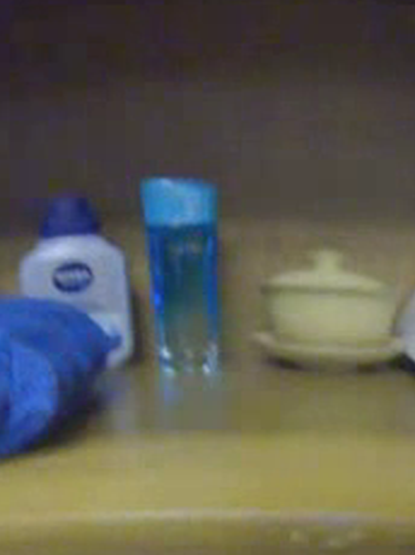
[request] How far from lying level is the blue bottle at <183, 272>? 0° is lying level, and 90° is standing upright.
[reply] 87°
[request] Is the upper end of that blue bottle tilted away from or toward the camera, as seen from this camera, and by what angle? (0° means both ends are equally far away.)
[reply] toward by 7°
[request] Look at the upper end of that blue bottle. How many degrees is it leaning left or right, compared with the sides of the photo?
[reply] left by 3°
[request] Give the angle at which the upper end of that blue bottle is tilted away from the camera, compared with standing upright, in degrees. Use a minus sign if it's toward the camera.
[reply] -3
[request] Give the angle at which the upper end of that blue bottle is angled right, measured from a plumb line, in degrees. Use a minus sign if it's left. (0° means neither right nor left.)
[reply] 0
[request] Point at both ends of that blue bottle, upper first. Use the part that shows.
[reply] <177, 176> and <188, 372>
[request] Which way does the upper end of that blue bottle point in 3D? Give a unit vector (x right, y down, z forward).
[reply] x=-0.04, y=-0.99, z=-0.12
